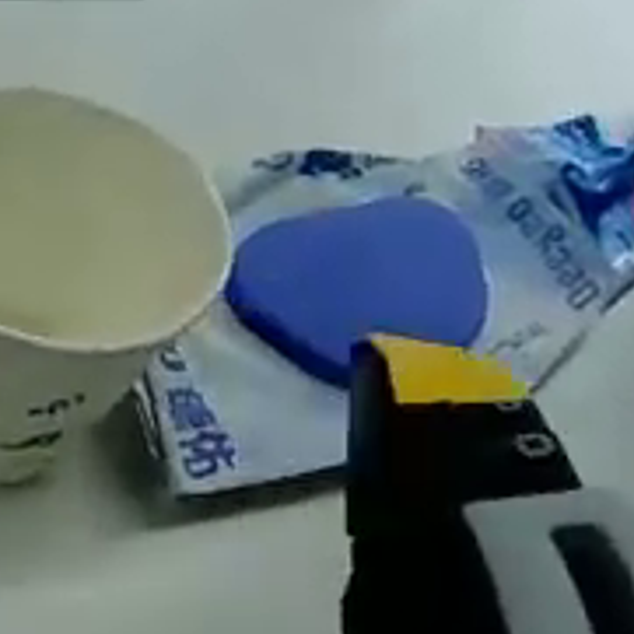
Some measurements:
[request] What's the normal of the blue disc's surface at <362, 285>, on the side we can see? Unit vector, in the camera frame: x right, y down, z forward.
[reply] x=0.42, y=-0.58, z=-0.70
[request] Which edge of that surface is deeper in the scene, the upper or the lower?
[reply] Upper
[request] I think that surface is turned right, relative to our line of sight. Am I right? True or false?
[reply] True
